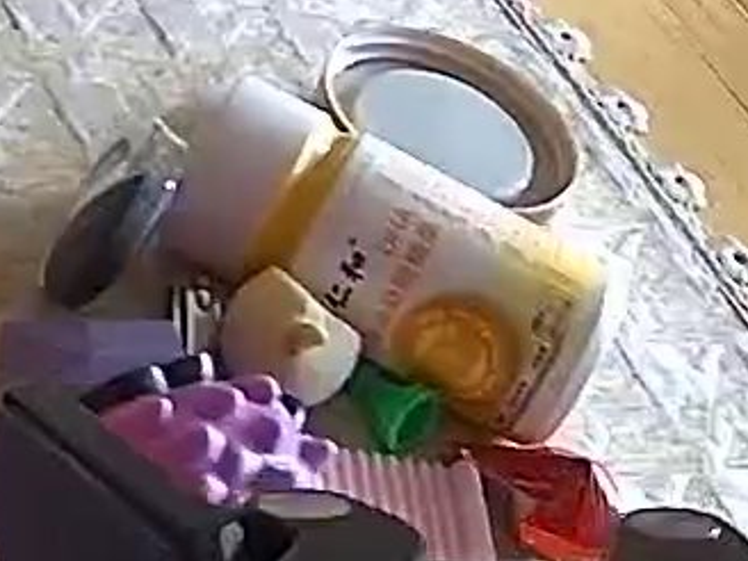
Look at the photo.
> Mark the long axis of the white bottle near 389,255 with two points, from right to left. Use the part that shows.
588,381 and 187,130
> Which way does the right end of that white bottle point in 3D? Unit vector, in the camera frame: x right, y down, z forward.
x=0.85, y=0.52, z=0.00
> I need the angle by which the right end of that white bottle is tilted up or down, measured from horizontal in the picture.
32 deg down
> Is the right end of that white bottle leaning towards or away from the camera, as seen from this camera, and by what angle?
0 deg
